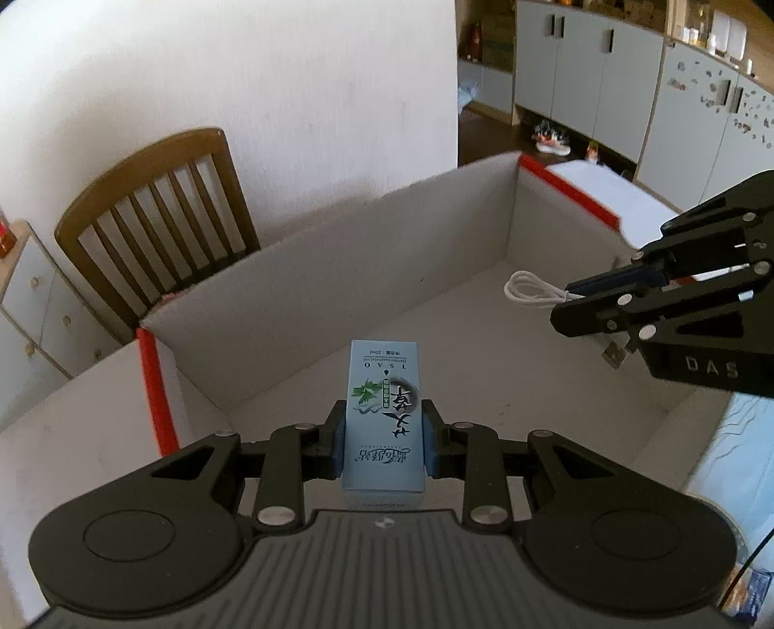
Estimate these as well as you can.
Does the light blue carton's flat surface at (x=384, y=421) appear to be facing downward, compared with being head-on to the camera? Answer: No.
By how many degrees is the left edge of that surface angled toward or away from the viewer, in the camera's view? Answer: Away by 1 deg.
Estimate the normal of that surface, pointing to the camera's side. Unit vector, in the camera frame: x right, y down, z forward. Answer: [-0.01, -0.65, -0.76]
